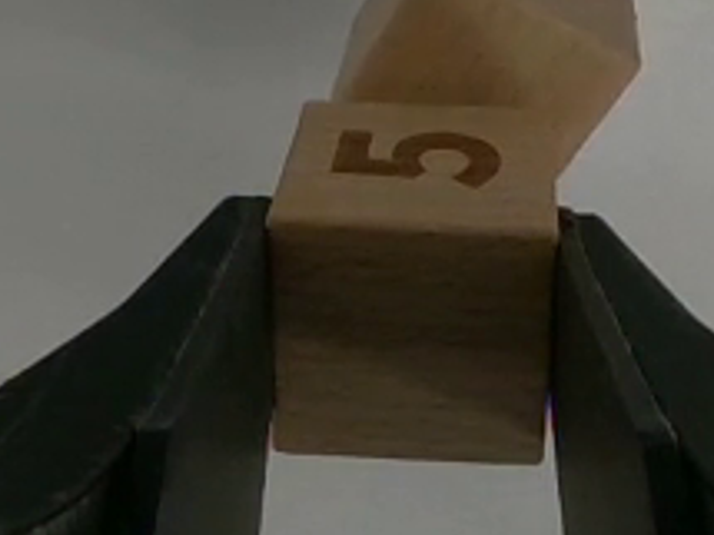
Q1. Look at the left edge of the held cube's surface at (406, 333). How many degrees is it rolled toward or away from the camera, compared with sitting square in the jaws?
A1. 8° away from the camera.

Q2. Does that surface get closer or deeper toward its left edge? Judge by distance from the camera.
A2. Deeper.

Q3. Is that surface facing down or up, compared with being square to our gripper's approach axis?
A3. Up.

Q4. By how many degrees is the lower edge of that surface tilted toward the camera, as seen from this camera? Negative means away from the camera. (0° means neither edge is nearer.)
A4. -35

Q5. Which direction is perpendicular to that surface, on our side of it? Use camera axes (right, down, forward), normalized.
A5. [-0.17, 0.53, -0.83]

